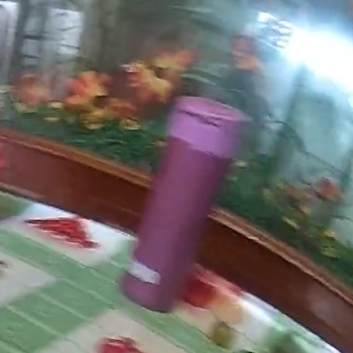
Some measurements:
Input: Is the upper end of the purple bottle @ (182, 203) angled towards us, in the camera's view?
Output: yep
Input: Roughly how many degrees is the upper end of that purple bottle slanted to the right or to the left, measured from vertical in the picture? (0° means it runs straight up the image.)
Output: right by 20 degrees
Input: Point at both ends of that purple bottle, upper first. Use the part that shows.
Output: (217, 101) and (141, 305)
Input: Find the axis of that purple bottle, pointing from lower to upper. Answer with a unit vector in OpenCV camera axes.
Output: [0.36, -0.92, -0.15]
